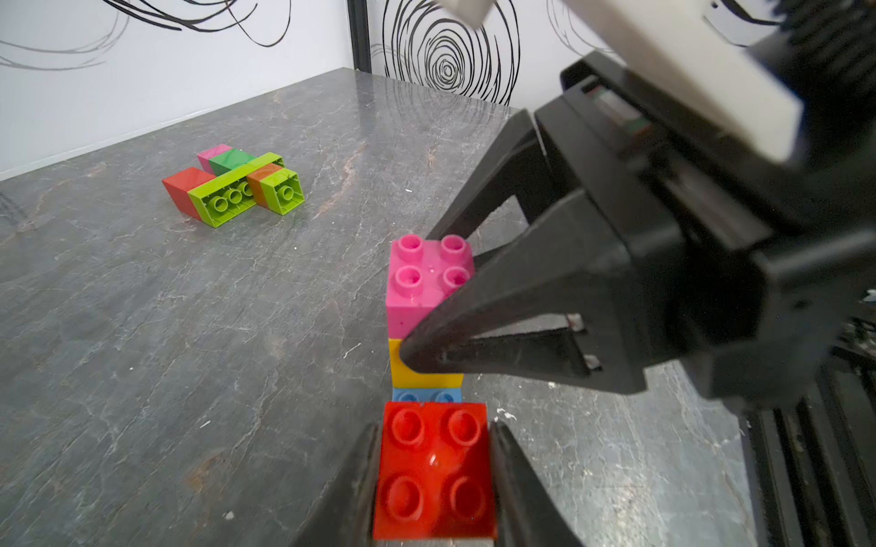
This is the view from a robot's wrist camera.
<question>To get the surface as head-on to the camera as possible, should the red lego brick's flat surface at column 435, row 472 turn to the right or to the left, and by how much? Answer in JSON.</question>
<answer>{"turn": "left", "degrees": 2}</answer>
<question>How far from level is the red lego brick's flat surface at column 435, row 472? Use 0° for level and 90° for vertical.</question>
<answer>7 degrees</answer>
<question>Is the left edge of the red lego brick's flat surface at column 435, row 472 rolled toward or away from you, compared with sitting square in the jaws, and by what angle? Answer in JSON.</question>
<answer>{"direction": "toward", "degrees": 2}</answer>
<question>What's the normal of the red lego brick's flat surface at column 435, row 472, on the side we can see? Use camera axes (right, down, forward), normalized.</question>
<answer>x=0.04, y=-0.61, z=-0.79</answer>
